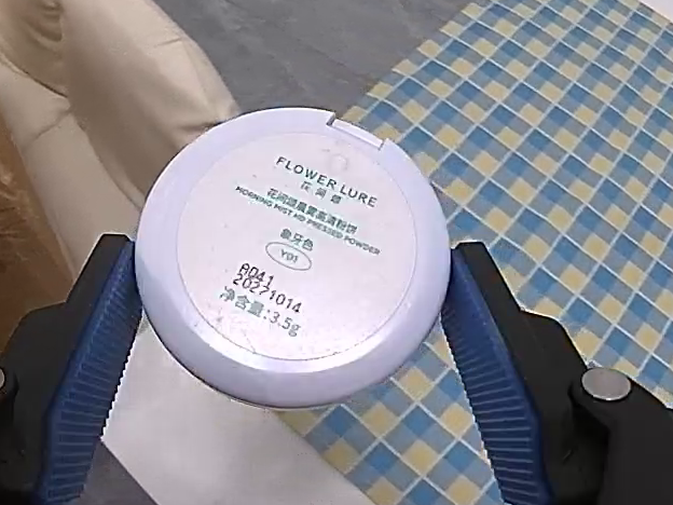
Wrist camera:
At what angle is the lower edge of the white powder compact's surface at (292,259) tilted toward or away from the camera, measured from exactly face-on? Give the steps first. Normal (right, down, forward): (0.06, -0.30, -0.95)
Result: 17° toward the camera.
